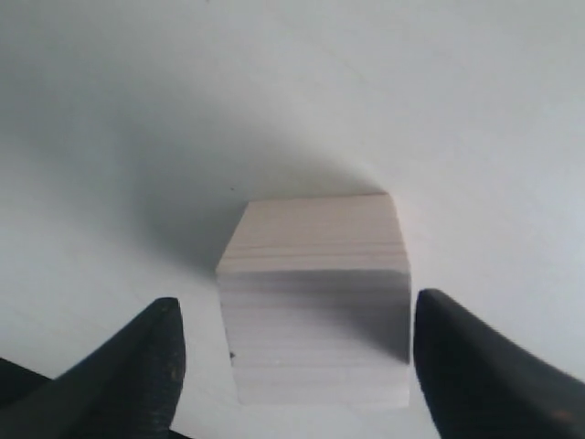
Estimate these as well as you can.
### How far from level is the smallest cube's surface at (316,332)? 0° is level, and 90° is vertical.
3°.

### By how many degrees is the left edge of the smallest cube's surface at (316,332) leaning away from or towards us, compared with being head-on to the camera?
Away by 4°.

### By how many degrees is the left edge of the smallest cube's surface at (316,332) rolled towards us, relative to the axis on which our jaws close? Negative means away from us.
-6

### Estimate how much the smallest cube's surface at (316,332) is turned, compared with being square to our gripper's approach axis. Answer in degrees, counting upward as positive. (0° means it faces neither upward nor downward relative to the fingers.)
-1

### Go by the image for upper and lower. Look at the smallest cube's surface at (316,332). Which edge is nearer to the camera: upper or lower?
Upper.

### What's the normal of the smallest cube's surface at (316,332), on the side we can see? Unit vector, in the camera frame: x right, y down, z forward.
[-0.09, 0.40, -0.91]

